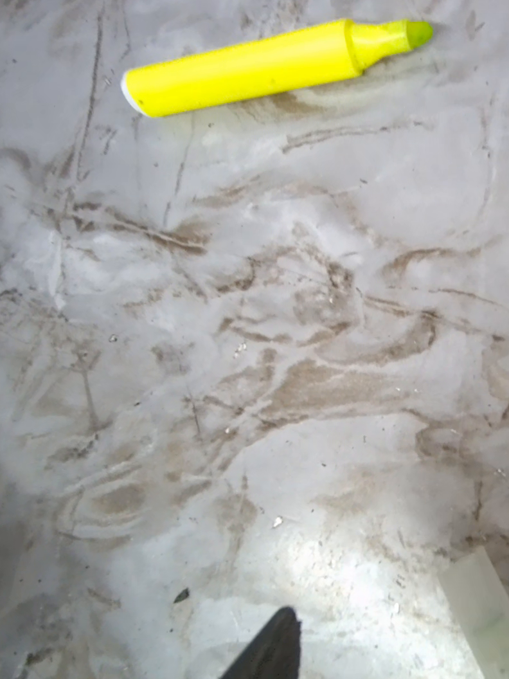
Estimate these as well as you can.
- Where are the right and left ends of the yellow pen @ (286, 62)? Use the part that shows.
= (432, 29) and (126, 98)
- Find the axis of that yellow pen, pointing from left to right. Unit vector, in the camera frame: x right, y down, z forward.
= (0.78, -0.03, -0.63)
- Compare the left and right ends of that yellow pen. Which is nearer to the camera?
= The right end.
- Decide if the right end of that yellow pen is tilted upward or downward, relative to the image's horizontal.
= Upward.
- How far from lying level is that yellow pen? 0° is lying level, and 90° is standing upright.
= 1 deg.
